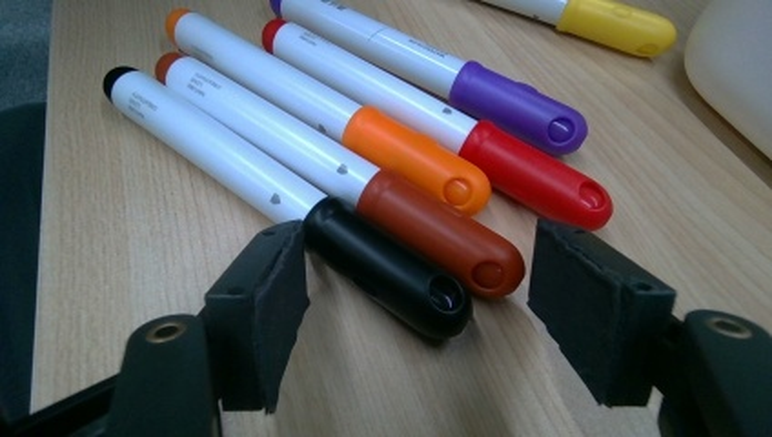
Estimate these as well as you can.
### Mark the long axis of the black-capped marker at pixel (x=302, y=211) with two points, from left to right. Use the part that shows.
(x=110, y=71) and (x=463, y=328)

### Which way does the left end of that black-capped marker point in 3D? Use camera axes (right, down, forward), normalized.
[-0.79, -0.53, 0.30]

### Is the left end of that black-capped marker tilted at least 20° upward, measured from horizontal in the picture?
Yes

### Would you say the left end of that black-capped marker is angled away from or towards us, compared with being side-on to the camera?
Away from us

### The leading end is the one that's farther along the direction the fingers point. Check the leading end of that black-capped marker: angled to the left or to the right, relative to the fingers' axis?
To the left

